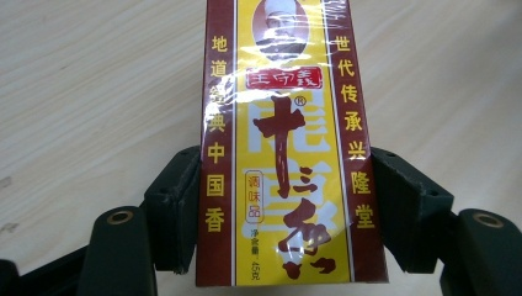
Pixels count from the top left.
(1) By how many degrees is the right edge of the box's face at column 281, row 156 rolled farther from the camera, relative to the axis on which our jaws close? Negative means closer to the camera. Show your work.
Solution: Normal (right, down, forward): [0.04, -0.30, -0.95]
Line between the fingertips: [1.00, 0.00, 0.00]
Result: 2
